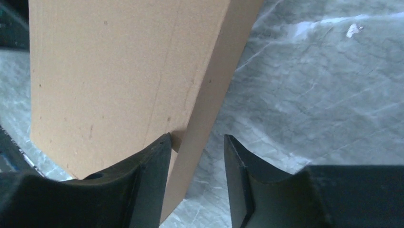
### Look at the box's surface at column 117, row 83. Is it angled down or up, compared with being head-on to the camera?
Down

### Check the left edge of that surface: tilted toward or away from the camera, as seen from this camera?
Away from the camera

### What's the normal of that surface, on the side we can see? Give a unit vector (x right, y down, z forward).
x=-0.43, y=0.24, z=-0.87

